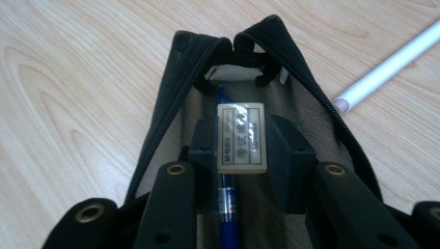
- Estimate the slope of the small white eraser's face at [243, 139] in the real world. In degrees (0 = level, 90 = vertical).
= 3°
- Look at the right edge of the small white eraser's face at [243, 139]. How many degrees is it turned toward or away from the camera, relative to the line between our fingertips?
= toward by 2°
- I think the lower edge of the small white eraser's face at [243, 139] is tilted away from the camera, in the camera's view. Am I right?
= no
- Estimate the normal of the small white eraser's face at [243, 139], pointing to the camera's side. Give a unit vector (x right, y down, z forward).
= x=-0.02, y=-0.31, z=-0.95
